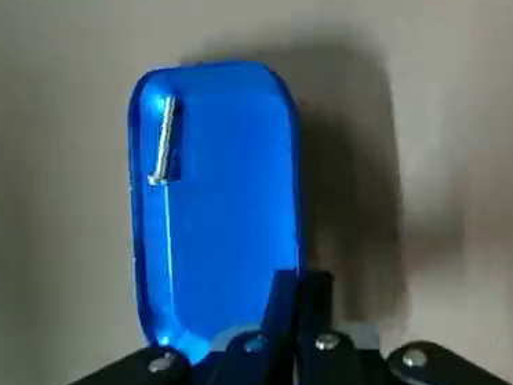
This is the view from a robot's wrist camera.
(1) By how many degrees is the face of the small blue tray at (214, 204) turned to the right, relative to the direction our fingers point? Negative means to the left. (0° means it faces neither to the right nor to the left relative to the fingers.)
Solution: -10
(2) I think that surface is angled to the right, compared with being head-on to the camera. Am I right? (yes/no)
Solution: no
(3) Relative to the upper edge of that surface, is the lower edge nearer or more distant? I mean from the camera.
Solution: more distant
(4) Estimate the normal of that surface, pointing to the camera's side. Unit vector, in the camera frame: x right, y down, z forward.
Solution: x=-0.32, y=0.17, z=-0.93
